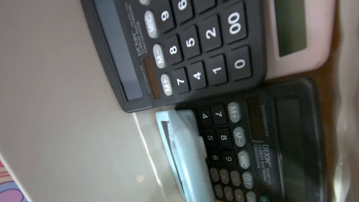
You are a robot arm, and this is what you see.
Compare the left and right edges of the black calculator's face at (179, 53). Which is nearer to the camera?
The right edge.
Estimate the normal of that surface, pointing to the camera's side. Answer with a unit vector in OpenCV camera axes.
(-0.57, 0.20, -0.79)
